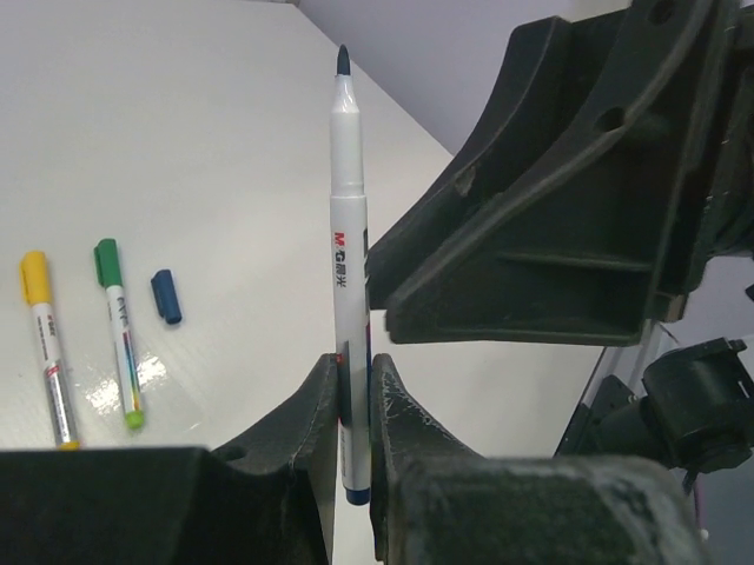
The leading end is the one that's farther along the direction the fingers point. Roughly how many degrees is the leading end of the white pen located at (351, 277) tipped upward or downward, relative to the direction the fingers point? 58 degrees up
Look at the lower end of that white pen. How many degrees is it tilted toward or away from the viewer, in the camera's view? 19 degrees away
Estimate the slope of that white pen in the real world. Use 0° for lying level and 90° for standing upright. 48 degrees
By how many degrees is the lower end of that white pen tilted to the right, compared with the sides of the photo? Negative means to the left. 2
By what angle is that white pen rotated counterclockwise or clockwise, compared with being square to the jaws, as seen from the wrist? 1 degree CCW
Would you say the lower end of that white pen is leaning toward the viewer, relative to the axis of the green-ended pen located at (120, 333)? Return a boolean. false
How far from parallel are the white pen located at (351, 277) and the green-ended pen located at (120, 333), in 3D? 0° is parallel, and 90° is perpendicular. 48 degrees
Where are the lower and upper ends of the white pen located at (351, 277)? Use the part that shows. (359, 504) and (343, 46)
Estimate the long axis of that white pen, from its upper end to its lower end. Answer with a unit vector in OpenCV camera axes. (0.02, 0.96, 0.27)
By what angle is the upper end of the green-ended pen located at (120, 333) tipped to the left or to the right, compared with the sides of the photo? 10 degrees left
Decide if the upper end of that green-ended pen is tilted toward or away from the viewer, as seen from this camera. away
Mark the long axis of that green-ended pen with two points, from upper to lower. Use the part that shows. (104, 239) and (138, 428)
